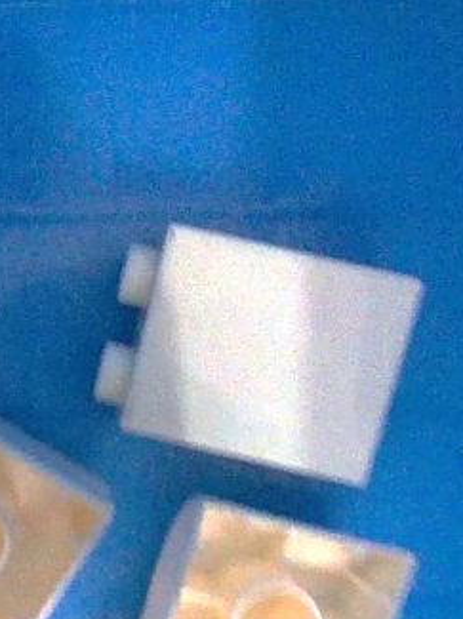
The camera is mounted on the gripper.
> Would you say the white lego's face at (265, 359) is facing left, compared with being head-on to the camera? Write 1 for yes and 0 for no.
0
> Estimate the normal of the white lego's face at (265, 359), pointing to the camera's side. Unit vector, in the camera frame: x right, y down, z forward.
x=0.21, y=-0.05, z=-0.98
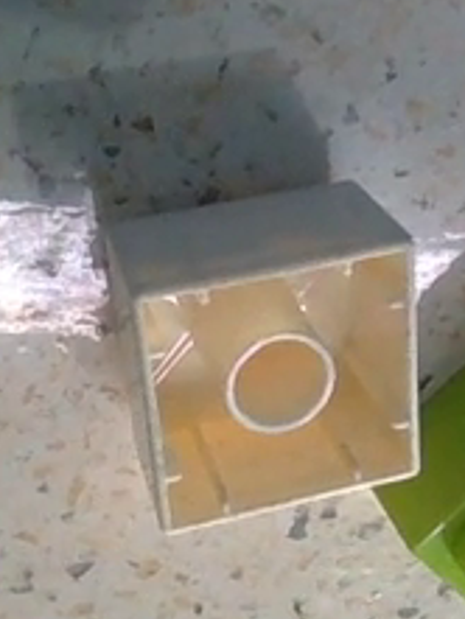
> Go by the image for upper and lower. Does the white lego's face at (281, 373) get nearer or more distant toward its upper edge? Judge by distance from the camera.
nearer
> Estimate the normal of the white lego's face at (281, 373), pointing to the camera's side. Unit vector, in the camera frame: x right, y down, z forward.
x=0.18, y=0.51, z=-0.84
